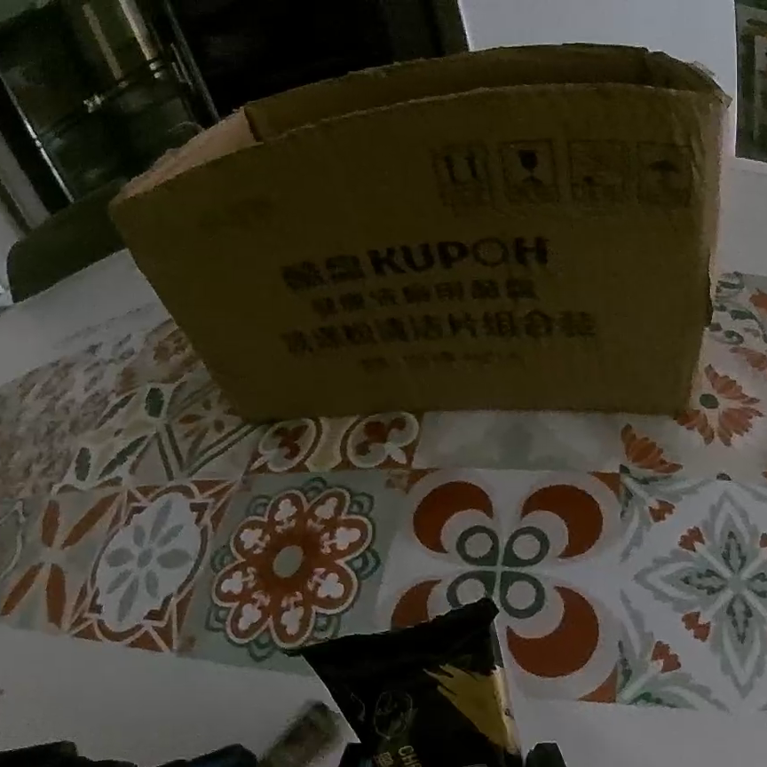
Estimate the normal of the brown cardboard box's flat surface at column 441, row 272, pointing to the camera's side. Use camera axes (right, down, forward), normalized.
[-0.22, 0.69, -0.69]
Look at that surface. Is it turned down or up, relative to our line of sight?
Down.
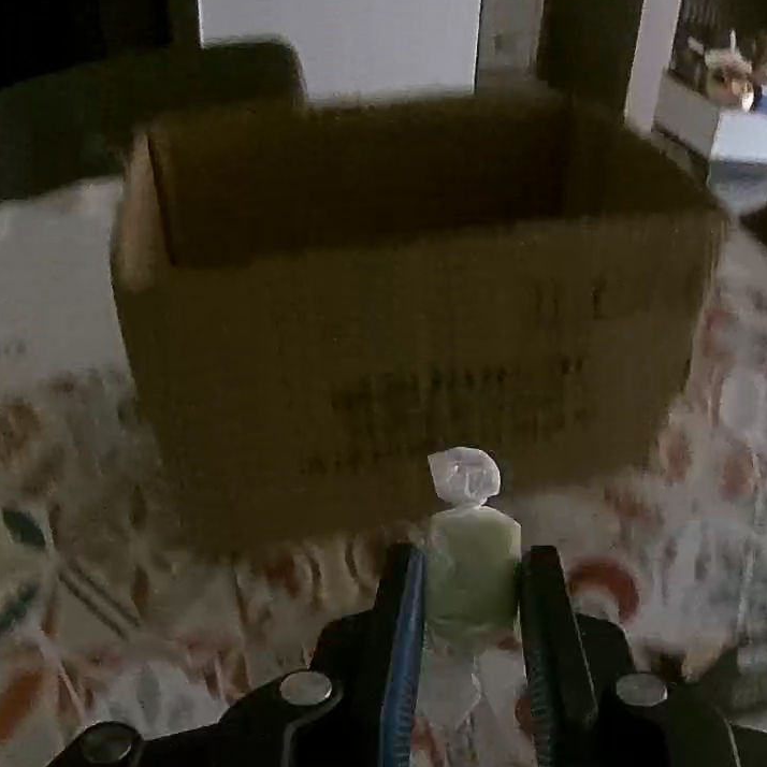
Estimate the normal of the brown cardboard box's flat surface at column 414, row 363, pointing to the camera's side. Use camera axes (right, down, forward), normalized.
[0.23, 0.68, -0.70]
